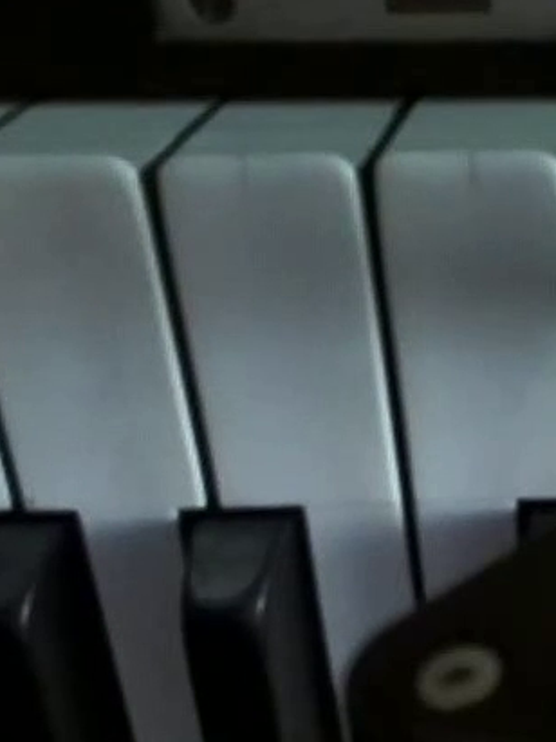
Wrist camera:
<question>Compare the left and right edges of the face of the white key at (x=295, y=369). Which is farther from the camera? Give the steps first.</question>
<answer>Normal (right, down, forward): (-0.28, 0.51, -0.81)
Result: left</answer>
